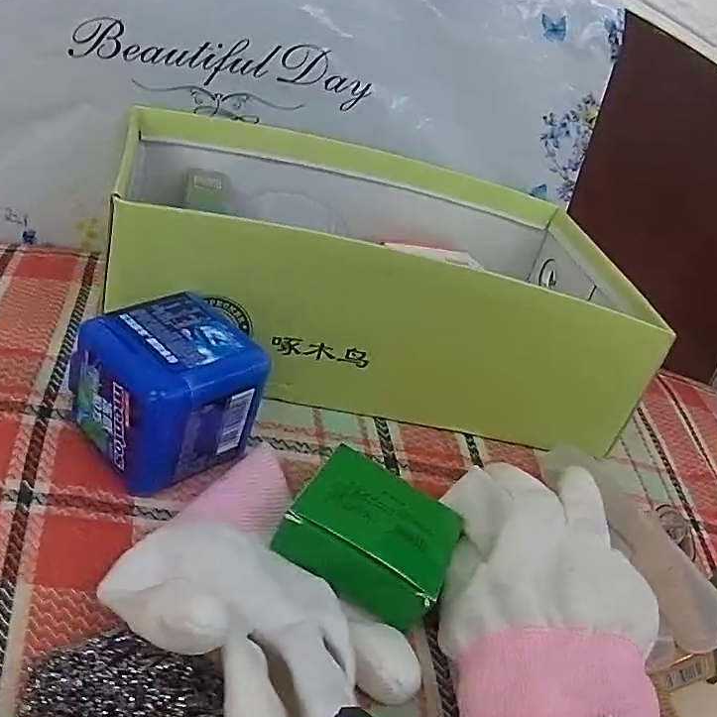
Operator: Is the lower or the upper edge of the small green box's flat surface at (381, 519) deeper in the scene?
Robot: upper
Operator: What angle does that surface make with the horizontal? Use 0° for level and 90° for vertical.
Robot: 8°
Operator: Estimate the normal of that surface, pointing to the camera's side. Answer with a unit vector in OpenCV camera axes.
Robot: x=0.40, y=-0.83, z=-0.39
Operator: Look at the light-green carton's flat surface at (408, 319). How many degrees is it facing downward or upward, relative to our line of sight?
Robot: down by 33°
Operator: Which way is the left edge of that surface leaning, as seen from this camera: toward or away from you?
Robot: toward
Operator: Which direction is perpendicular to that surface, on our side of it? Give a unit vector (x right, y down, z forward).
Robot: x=0.16, y=0.58, z=-0.80
